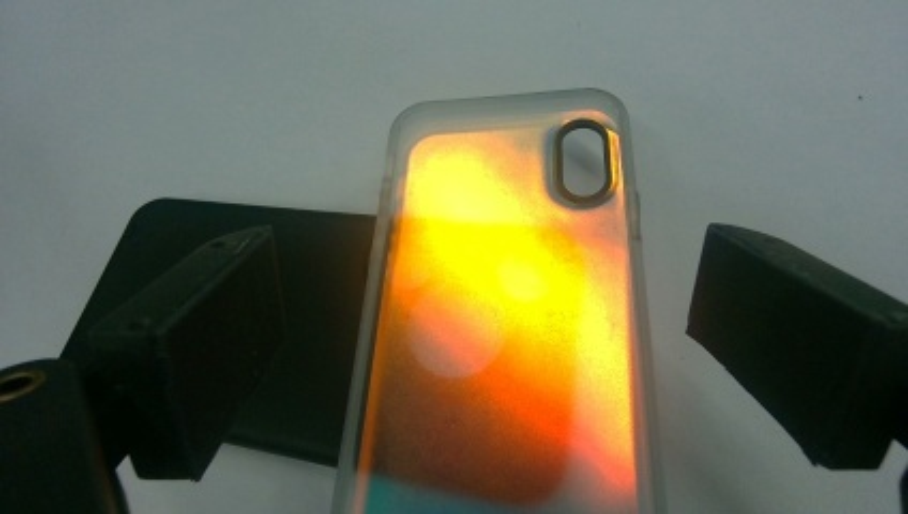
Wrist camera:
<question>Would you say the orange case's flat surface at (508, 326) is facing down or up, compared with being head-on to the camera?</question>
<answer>up</answer>
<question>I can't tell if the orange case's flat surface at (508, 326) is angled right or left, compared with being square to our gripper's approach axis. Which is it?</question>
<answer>left</answer>
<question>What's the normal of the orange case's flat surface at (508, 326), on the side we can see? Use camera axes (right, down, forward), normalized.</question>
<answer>x=-0.15, y=-0.37, z=-0.92</answer>
